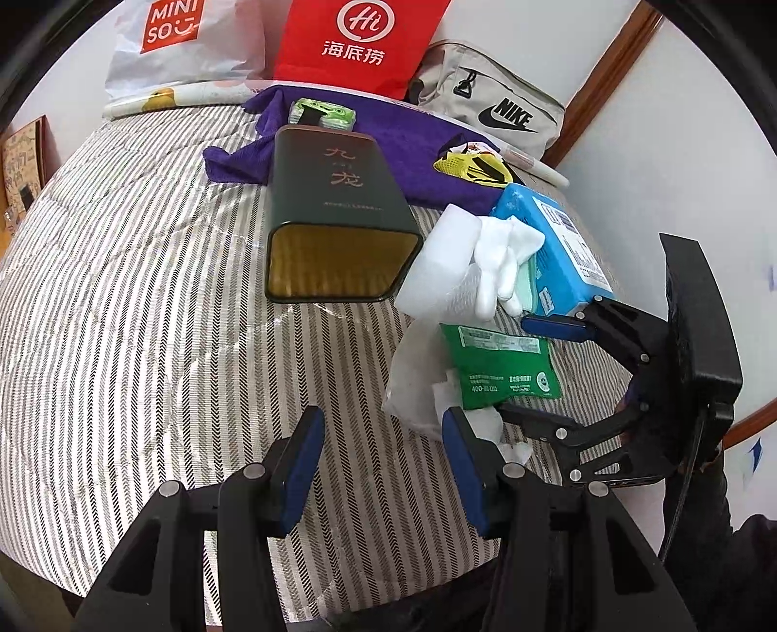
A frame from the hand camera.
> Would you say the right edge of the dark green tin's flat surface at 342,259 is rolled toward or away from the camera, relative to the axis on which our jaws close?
Away from the camera.
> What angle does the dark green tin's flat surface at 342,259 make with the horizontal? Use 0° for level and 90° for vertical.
89°.
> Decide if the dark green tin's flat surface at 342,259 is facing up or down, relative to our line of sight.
Down.
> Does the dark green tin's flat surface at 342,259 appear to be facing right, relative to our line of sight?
Yes.
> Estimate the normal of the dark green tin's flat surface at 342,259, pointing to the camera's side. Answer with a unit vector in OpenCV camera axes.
x=0.24, y=0.85, z=-0.48
